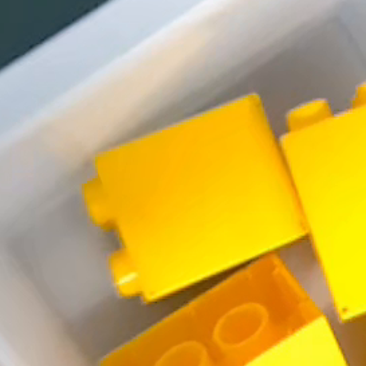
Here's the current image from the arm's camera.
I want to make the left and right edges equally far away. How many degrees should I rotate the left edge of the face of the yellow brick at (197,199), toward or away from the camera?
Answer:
turn it 4 deg toward the camera
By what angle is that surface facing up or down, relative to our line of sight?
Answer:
2 deg down
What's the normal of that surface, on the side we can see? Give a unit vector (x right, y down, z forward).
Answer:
x=-0.09, y=0.02, z=-1.00
